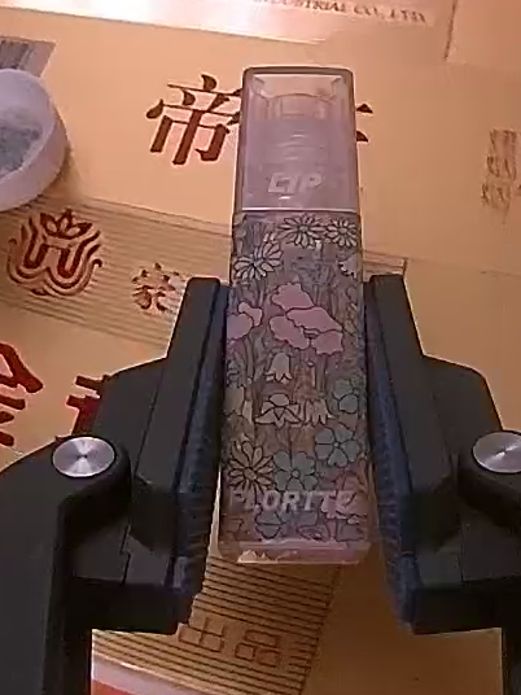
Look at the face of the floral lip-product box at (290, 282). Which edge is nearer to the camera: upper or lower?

The lower edge

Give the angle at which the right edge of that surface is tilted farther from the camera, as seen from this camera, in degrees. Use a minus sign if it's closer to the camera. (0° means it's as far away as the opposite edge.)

-4

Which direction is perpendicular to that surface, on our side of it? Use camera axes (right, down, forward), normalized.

x=-0.09, y=-0.41, z=-0.91

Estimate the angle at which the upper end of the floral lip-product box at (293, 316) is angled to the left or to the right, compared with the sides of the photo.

1 deg to the right

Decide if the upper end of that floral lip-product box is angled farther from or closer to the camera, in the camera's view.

Farther from the camera

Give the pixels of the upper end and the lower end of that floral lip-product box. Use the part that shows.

(298, 68) and (288, 563)

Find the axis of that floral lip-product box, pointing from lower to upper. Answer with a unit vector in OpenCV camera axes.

x=0.04, y=-0.92, z=0.40

